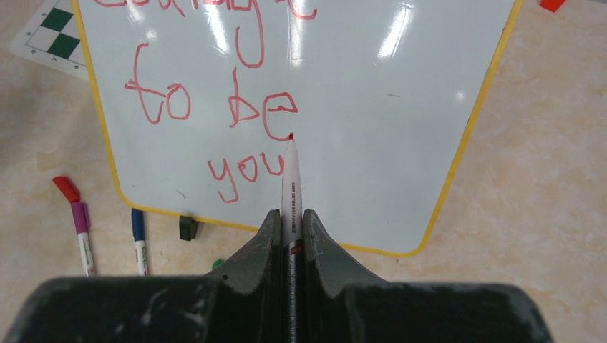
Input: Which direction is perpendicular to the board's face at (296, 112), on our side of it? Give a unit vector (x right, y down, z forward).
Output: x=-0.16, y=0.48, z=-0.86
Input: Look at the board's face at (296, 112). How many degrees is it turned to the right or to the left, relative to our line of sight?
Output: 11° to the left.
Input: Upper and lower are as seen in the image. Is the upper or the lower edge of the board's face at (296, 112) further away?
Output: The lower edge.
